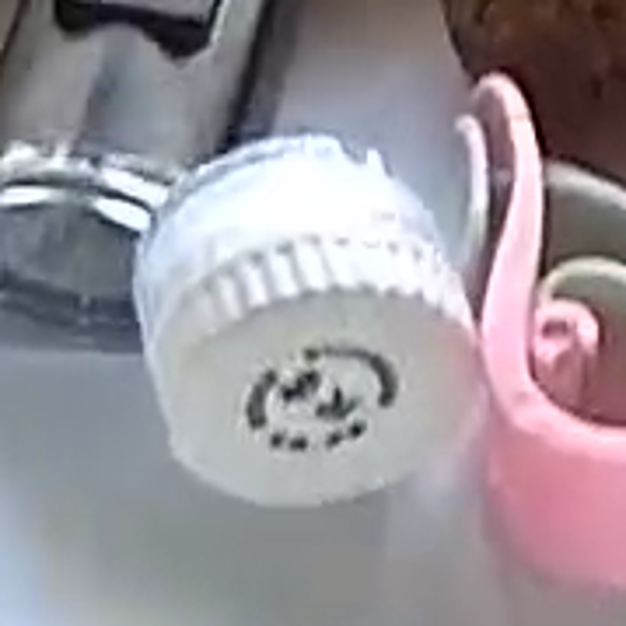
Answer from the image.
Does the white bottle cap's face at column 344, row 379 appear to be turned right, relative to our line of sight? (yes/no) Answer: yes
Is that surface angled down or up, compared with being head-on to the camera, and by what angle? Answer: down by 44 deg
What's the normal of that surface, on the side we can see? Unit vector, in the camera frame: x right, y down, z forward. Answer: (0.14, 0.67, -0.73)
